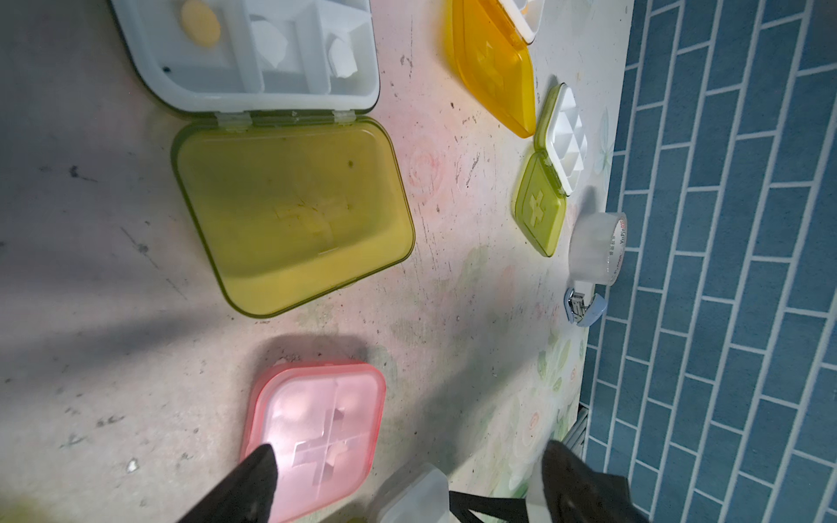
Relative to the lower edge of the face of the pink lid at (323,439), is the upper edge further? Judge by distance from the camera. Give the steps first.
Normal (right, down, forward): (0.69, 0.12, -0.71)
Result: no
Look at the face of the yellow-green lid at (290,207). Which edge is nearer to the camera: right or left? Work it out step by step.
Normal (right, down, forward): (0.71, 0.12, -0.69)
Result: the left edge
